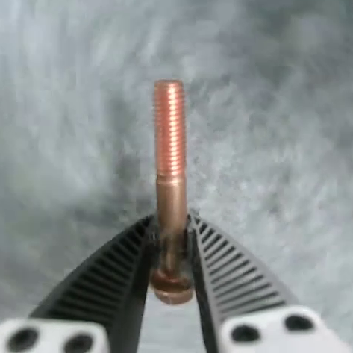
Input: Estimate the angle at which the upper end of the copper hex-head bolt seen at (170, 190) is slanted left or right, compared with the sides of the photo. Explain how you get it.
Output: Ends: upper (169, 80); lower (172, 303)
Result: left by 1 deg
